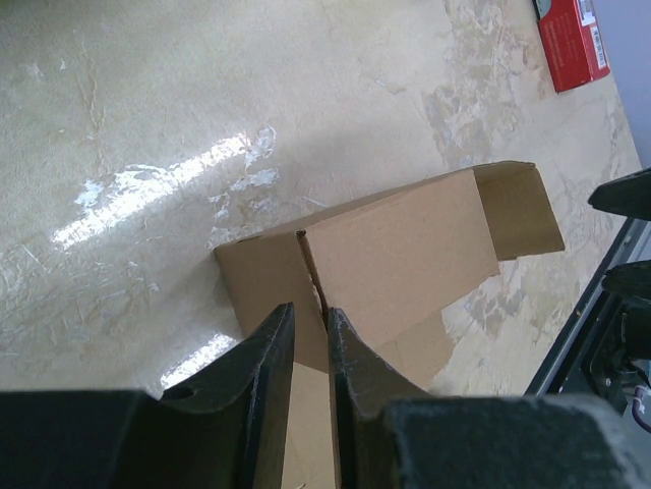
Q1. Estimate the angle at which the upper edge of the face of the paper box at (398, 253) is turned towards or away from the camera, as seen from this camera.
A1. 3 degrees away from the camera.

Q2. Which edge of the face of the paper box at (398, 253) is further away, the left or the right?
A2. The right edge.

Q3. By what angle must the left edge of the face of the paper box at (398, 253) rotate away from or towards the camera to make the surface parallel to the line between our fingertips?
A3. Turn it 32 degrees away from the camera.

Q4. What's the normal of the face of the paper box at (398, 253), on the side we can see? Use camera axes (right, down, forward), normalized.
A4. x=0.52, y=-0.05, z=-0.85

